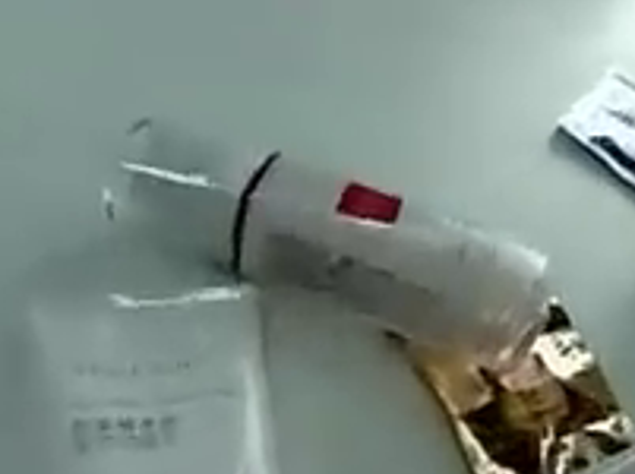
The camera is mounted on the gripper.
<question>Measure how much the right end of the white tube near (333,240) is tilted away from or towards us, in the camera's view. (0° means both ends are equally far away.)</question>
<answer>Towards by 7°</answer>
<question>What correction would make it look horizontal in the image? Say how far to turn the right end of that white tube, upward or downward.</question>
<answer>Turn it up by 20°</answer>
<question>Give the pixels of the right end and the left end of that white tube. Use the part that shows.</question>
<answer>(542,325) and (119,170)</answer>
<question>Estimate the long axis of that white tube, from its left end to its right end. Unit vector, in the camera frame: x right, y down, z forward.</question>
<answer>x=0.94, y=0.33, z=-0.14</answer>
